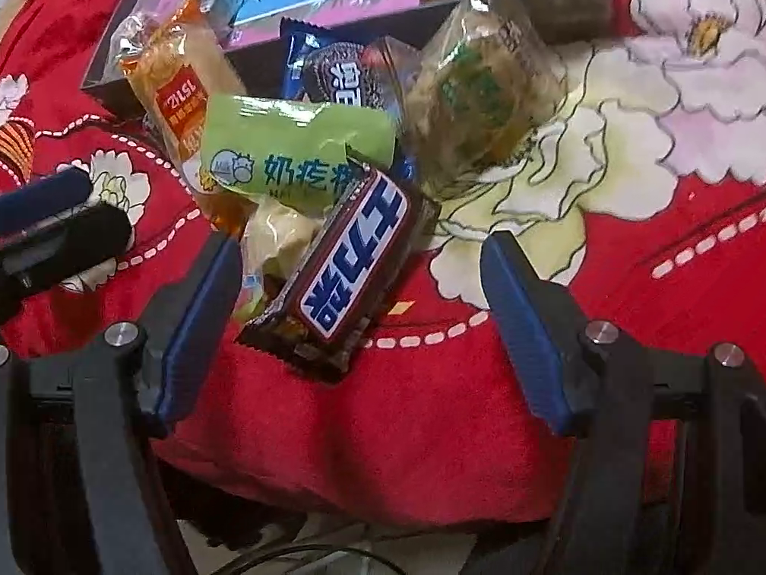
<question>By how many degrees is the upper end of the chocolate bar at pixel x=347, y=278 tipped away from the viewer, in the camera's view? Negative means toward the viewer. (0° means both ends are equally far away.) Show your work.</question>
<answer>Ends: upper x=408, y=181; lower x=284, y=373
Axis, lower to upper (right, down, forward): x=0.53, y=-0.85, z=-0.04
Result: -4</answer>
